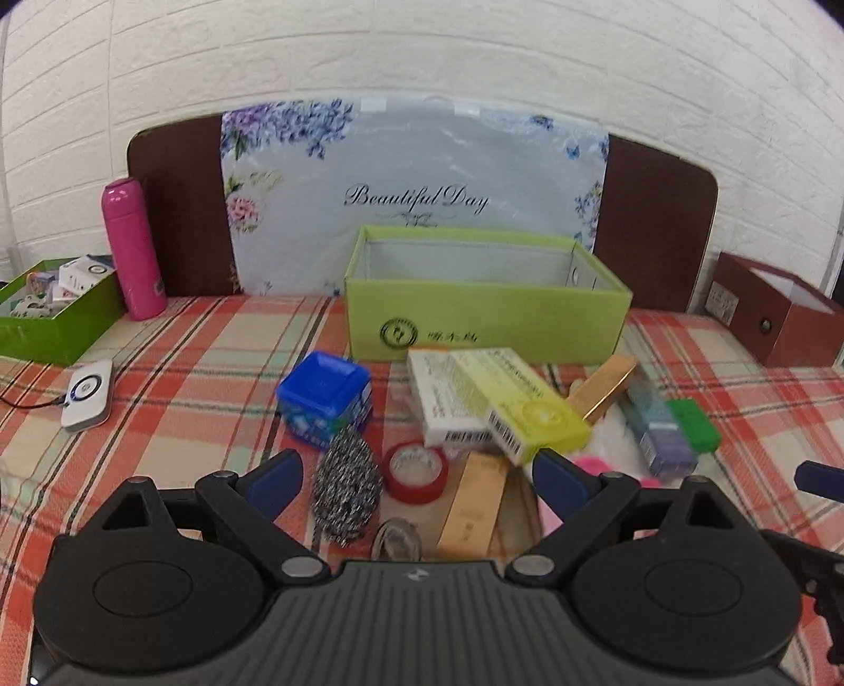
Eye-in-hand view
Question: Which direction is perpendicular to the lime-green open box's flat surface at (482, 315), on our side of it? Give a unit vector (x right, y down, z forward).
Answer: [0.03, 0.58, -0.81]

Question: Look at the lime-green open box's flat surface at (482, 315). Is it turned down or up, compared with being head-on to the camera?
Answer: down

